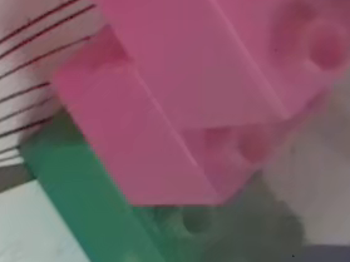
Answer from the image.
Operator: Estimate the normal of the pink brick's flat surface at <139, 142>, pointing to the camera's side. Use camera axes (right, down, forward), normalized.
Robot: (-0.45, 0.56, -0.69)
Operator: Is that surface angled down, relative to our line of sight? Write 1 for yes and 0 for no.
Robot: 1
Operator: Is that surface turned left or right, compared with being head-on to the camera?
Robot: left
